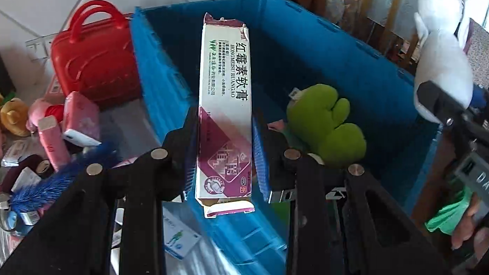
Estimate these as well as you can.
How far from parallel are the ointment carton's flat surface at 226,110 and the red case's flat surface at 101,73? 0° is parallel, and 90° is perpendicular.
59°
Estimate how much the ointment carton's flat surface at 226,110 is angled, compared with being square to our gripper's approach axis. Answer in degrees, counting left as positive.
-10
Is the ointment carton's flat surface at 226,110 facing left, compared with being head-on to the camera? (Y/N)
N
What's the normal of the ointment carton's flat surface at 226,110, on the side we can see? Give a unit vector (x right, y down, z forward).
(0.24, -0.04, -0.97)
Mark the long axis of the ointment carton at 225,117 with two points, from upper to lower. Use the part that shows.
226,14 and 223,218
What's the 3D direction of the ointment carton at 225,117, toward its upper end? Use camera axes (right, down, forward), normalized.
(0.00, -1.00, 0.04)
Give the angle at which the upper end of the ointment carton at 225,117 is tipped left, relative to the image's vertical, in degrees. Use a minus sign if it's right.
-1
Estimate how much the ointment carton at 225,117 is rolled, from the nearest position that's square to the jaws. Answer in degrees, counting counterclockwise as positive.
-1
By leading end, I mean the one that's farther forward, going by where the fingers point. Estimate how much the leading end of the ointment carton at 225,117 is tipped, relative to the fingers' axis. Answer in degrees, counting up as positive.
51
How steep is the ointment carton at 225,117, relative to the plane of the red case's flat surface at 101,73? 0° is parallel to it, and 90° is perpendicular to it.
41°
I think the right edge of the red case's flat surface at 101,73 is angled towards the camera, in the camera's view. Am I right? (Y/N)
N
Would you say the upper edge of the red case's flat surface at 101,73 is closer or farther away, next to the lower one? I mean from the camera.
closer
